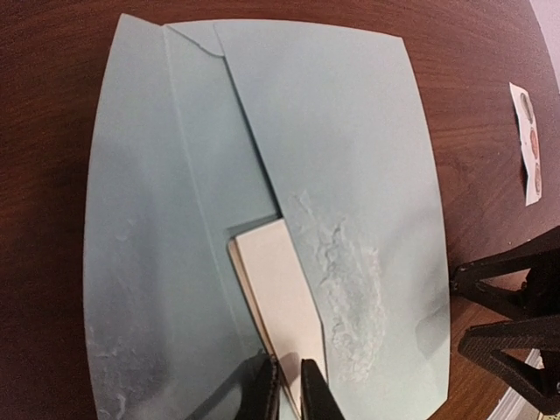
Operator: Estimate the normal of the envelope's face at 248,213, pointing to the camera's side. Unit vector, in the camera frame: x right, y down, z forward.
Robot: (0.44, 0.00, -0.90)
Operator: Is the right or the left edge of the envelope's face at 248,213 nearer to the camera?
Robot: left
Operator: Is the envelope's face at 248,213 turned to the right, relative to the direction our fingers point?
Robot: yes
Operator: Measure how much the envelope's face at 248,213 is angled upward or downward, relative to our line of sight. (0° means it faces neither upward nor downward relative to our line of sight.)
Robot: 1 degree down
